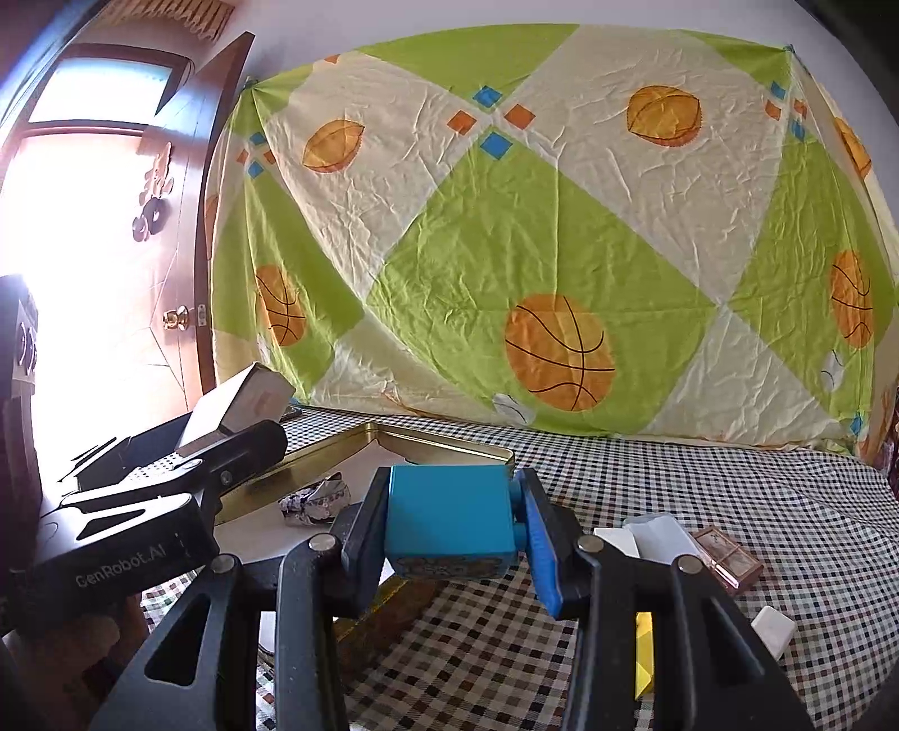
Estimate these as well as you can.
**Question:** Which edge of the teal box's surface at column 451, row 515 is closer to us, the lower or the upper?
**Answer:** The lower edge

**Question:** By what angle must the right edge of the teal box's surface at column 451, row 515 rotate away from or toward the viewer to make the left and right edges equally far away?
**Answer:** Turn it away from the viewer by 1°

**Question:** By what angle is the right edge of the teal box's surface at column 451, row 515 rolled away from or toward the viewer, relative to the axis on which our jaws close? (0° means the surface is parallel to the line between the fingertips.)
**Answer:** Toward the viewer by 1°

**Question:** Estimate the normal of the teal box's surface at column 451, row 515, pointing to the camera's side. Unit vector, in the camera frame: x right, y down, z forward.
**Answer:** [-0.02, -0.78, -0.63]

